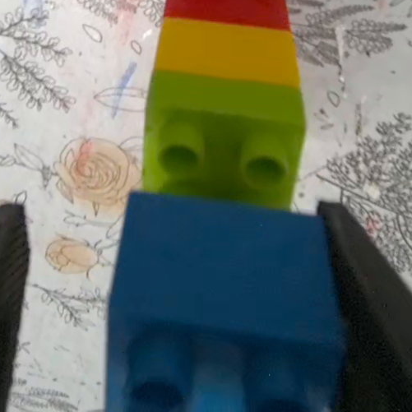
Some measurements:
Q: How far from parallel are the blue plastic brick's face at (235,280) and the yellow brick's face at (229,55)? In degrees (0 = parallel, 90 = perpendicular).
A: 4°
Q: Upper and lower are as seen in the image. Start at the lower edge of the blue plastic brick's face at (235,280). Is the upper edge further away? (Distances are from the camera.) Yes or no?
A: Yes
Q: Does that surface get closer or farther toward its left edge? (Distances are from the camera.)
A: Closer
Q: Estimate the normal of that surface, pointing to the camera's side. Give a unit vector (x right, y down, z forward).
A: [0.10, -0.61, -0.79]
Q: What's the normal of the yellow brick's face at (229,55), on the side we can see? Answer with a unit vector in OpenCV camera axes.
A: [0.11, -0.66, -0.74]
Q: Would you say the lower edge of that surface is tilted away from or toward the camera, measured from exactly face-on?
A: Toward
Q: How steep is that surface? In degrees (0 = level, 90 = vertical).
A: 90°
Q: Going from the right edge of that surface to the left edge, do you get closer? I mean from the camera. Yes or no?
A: Yes
